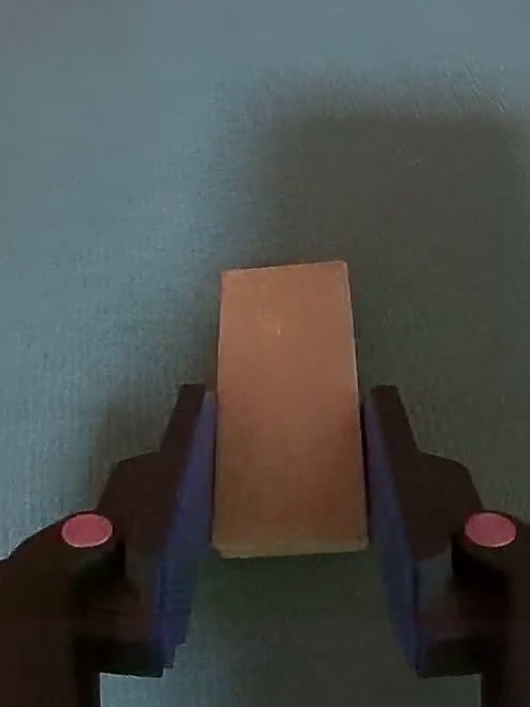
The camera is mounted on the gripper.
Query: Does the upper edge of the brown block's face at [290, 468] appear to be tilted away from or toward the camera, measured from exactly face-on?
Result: Away from the camera.
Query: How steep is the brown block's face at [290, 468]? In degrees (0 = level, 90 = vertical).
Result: 7 degrees.
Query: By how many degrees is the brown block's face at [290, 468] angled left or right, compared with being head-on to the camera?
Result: 6 degrees left.
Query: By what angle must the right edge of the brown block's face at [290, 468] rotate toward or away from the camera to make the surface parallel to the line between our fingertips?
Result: Turn it 6 degrees away from the camera.
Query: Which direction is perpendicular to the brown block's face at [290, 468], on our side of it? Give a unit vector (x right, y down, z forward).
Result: [-0.13, -0.40, -0.91]
